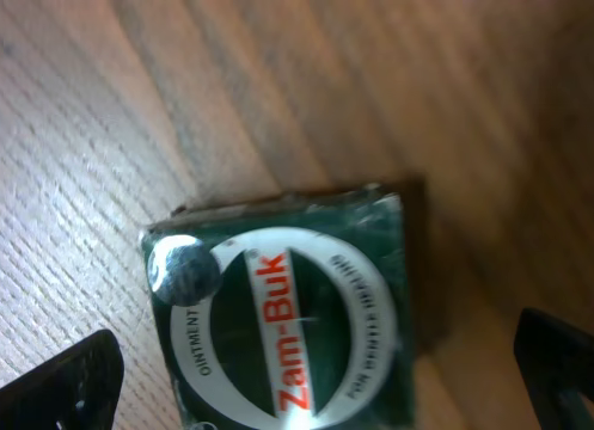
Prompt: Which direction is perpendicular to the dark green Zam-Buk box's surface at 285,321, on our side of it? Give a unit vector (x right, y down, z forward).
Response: [-0.01, 0.16, -0.99]

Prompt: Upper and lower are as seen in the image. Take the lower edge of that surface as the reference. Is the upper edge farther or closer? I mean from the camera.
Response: closer

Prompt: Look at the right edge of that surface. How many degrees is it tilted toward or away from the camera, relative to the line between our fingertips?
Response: away from the camera by 1 degree

